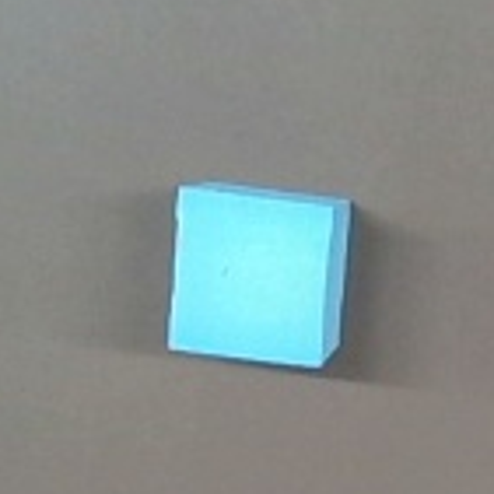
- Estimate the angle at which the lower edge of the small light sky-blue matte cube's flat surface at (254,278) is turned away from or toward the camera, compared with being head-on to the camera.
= Away from the camera by 5°.
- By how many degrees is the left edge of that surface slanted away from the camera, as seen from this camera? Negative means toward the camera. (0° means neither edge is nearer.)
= 10
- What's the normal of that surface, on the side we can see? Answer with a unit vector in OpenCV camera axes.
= [-0.17, 0.07, -0.98]
